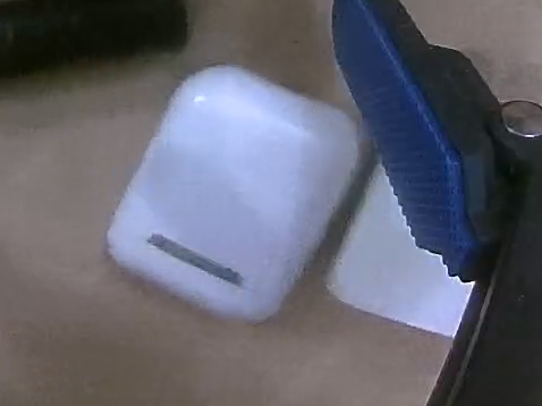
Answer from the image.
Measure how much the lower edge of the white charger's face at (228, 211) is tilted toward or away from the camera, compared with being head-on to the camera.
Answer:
away from the camera by 21 deg
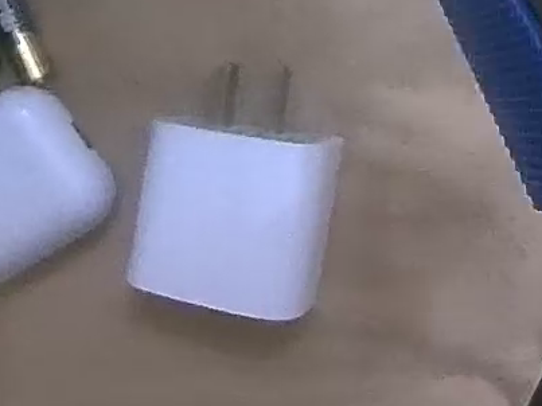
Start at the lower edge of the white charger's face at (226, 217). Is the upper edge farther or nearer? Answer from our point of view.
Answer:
nearer
